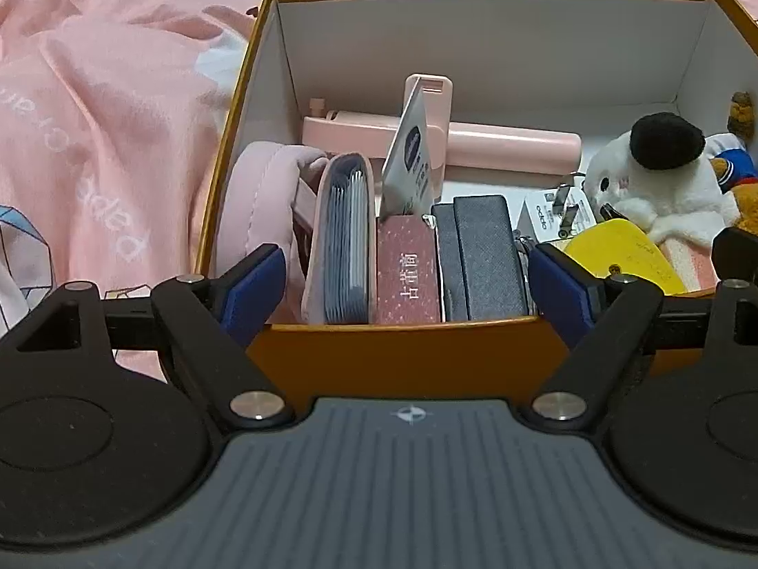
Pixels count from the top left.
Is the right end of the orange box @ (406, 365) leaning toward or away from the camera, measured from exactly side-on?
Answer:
away
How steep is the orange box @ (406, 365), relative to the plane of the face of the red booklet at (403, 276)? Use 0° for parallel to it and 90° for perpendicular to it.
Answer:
1°
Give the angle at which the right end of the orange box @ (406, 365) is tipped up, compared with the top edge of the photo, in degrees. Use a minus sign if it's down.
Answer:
-2
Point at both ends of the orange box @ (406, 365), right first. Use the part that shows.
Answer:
(565, 362) and (248, 352)
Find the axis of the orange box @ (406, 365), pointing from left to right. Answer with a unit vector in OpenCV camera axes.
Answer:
x=0.99, y=0.06, z=0.10
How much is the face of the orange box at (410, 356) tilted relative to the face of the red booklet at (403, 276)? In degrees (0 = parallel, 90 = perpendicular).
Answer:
84°
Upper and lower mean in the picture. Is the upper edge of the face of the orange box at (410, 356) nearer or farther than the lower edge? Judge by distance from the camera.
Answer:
nearer
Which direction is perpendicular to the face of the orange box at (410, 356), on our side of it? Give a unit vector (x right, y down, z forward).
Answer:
x=0.01, y=0.82, z=-0.57
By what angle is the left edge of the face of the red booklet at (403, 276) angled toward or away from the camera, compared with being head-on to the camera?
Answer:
toward by 9°
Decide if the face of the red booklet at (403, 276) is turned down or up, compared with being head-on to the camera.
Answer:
up
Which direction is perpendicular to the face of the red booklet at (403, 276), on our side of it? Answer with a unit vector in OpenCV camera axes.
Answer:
x=0.10, y=-0.48, z=-0.87
